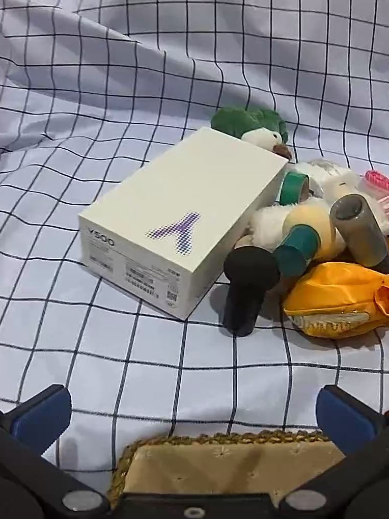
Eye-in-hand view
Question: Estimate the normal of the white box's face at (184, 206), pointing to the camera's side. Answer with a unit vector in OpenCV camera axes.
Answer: x=0.13, y=-0.69, z=-0.71

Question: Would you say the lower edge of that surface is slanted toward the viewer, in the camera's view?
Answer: Yes.

